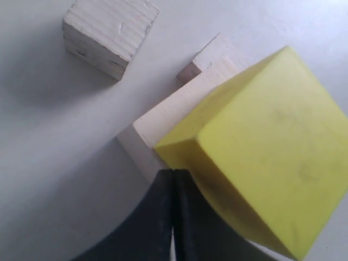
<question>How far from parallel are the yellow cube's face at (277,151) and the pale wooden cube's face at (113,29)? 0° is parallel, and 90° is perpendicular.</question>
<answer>1 deg</answer>
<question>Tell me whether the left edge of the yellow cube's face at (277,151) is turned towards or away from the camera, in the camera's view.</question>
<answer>Towards the camera</answer>
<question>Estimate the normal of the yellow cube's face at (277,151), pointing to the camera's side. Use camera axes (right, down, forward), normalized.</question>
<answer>x=0.30, y=-0.11, z=-0.95</answer>
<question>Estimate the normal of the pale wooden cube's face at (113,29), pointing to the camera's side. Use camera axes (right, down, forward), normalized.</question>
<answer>x=0.31, y=-0.10, z=-0.94</answer>
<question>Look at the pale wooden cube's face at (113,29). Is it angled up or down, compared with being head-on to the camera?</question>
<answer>Up</answer>
